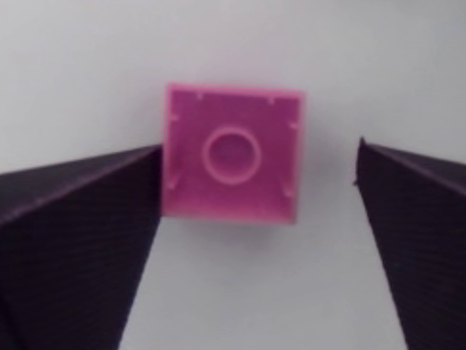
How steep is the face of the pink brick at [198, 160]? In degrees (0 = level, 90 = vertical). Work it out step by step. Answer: Normal (right, down, forward): x=-0.03, y=0.20, z=-0.98
Up: x=-0.02, y=0.24, z=-0.97
Result: 2 deg
